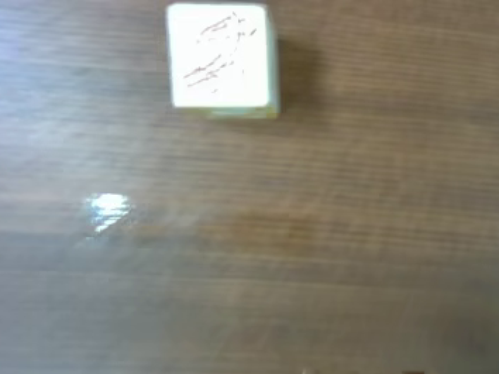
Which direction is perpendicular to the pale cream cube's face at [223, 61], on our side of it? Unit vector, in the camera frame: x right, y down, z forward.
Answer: (-0.19, 0.02, -0.98)
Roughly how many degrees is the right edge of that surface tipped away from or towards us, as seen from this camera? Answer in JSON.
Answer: {"direction": "towards", "degrees": 13}
